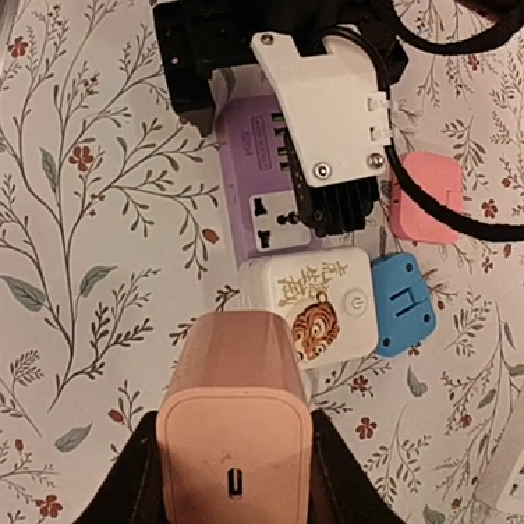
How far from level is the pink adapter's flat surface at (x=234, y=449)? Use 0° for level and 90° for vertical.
16°
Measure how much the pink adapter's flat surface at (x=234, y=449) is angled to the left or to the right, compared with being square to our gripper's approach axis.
1° to the left
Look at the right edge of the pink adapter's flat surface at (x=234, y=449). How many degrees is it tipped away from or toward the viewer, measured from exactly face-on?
0°
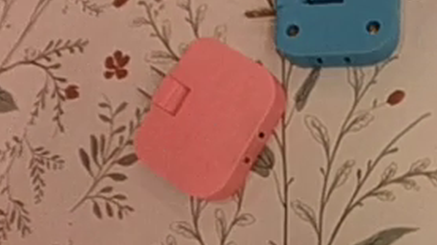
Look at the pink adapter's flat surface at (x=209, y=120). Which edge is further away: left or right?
The left edge
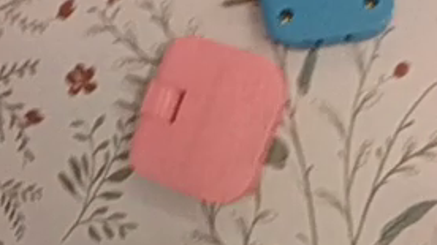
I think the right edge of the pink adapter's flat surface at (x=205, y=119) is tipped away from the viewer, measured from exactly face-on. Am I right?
No
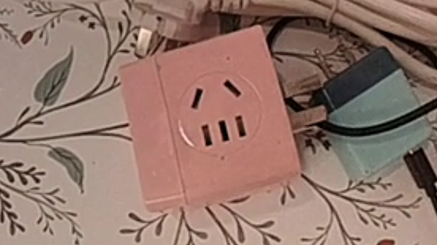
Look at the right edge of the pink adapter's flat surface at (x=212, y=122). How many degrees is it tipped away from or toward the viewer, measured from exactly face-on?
5° toward the viewer
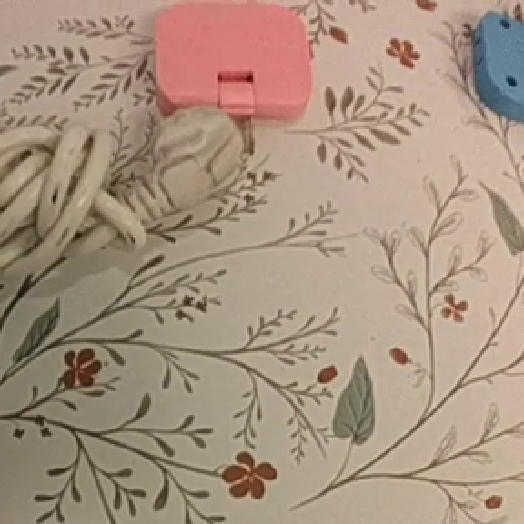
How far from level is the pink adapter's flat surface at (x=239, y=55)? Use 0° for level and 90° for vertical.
1°
